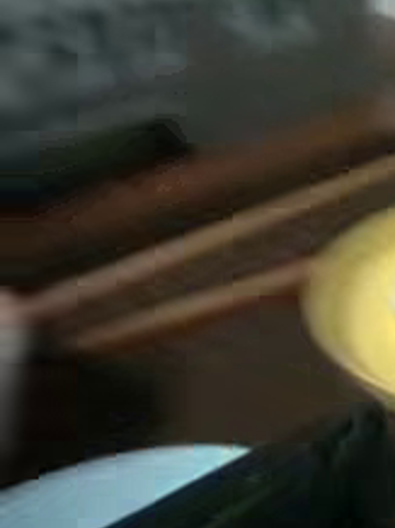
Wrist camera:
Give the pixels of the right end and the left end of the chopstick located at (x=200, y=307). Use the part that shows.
(x=312, y=269) and (x=68, y=352)
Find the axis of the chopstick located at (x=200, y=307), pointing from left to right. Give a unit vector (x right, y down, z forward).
[0.91, -0.30, 0.27]
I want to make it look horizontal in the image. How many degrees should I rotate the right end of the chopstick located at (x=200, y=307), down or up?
turn it down by 19 degrees
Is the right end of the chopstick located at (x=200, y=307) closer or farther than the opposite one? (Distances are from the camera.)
farther
